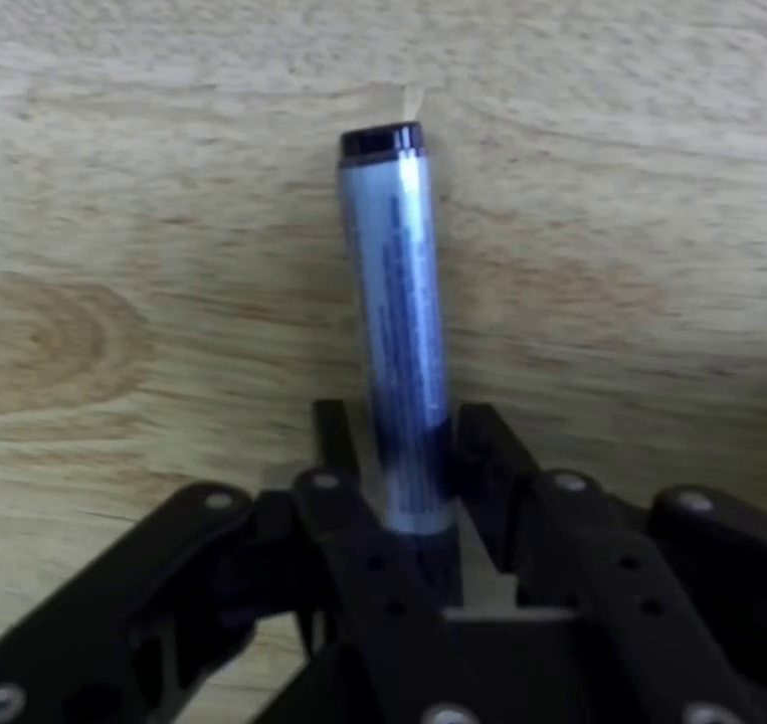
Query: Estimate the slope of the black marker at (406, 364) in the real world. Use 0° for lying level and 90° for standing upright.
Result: 2°
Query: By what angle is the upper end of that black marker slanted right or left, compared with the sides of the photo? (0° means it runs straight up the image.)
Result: Left by 5°
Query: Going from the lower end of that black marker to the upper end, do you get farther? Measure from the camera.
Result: No
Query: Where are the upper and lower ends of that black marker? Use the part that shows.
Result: (384, 125) and (428, 606)
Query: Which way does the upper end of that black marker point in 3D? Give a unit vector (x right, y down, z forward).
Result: x=-0.10, y=-0.95, z=-0.31
